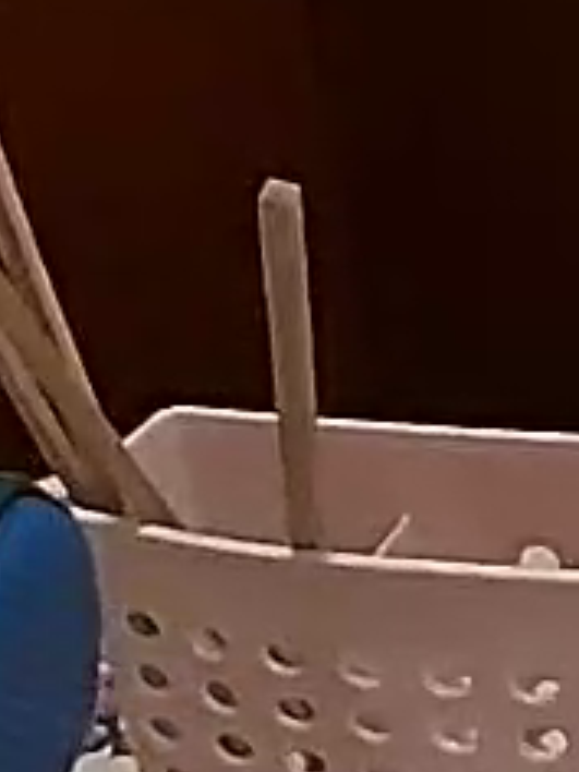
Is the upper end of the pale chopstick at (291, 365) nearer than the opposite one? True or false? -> True
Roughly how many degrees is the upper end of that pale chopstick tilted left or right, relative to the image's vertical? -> Left by 4 degrees
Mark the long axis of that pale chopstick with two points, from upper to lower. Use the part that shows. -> (279, 178) and (306, 551)
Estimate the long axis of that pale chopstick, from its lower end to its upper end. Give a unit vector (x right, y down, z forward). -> [-0.04, -0.69, -0.72]
